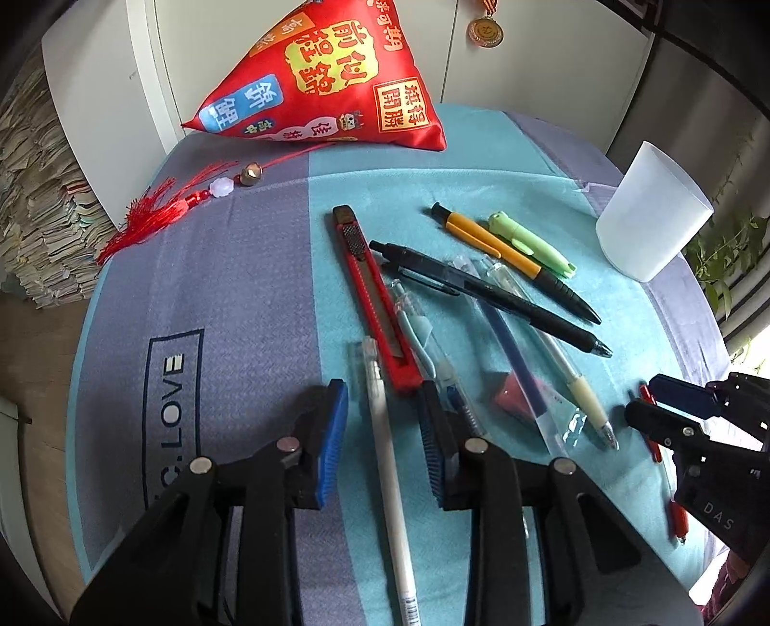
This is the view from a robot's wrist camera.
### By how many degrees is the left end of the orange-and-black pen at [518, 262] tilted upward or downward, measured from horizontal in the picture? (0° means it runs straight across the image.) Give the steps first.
Ends: left [431, 208]; right [599, 323]
Result: 34° upward.

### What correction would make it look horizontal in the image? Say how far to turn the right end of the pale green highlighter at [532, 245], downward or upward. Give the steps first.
Ends: right [574, 275]; left [489, 217]
Result: Turn it 35° upward.

